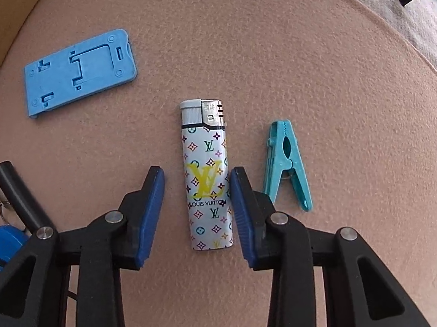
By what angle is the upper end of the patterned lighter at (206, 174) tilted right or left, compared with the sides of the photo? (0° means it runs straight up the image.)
left by 6°
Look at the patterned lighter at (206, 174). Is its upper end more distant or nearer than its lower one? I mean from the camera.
nearer
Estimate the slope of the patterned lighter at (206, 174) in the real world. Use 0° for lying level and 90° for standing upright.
3°
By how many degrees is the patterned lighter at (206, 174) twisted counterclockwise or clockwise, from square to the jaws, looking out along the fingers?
counterclockwise by 6°
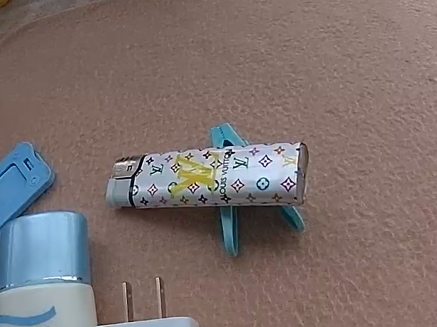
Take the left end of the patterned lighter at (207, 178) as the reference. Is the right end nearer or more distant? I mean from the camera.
nearer
